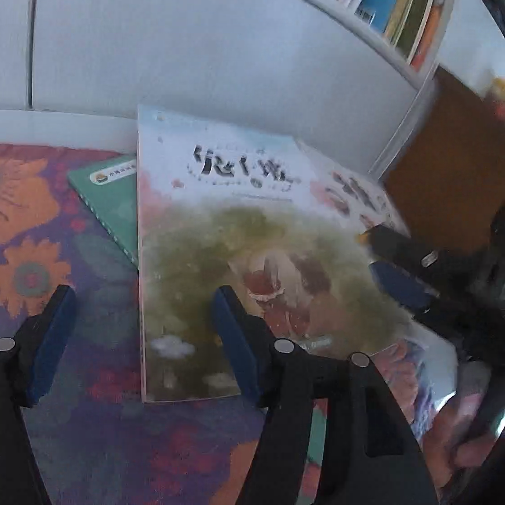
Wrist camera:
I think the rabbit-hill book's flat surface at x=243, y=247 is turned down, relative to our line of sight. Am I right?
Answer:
Nope.
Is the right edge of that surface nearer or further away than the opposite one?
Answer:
Further away.
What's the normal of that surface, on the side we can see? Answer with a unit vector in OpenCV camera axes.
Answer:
(0.44, -0.57, -0.69)
